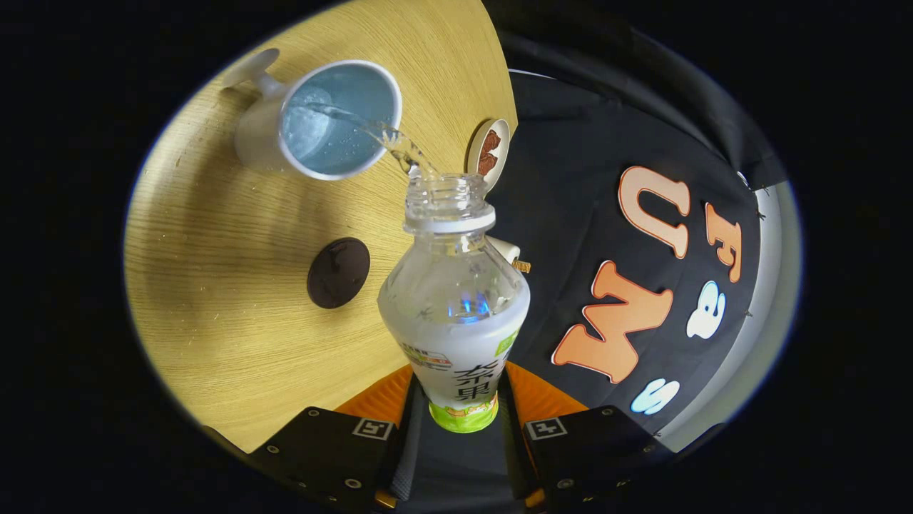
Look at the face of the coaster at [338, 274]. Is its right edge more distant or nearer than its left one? More distant
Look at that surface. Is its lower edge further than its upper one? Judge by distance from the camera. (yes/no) Yes
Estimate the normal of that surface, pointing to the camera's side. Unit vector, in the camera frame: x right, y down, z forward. (0.89, 0.36, -0.29)
